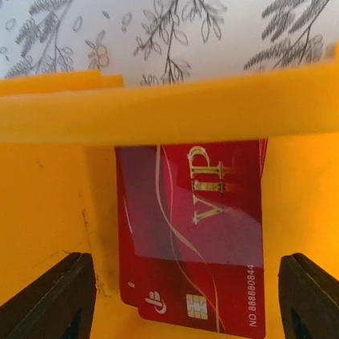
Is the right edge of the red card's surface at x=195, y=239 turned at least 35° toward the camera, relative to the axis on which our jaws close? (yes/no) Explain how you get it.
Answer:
Normal (right, down, forward): (-0.37, 0.31, -0.88)
Line between the fingertips: (1.00, -0.01, -0.06)
Result: no
